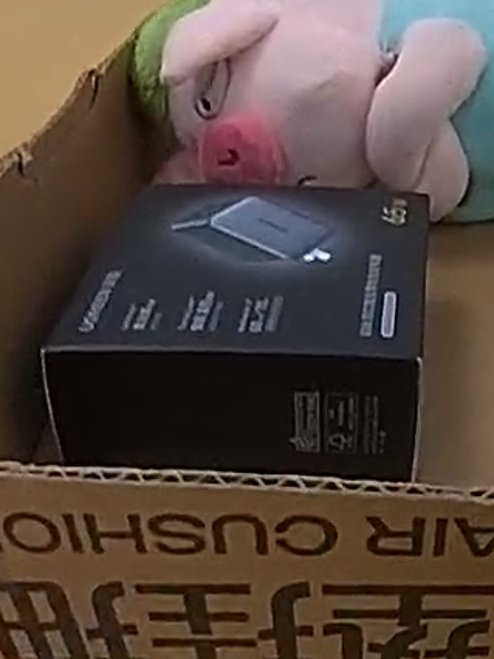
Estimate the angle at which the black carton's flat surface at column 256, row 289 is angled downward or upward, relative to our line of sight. Upward by 59 degrees.
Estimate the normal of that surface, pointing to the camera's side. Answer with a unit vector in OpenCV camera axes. (-0.05, -0.83, -0.55)
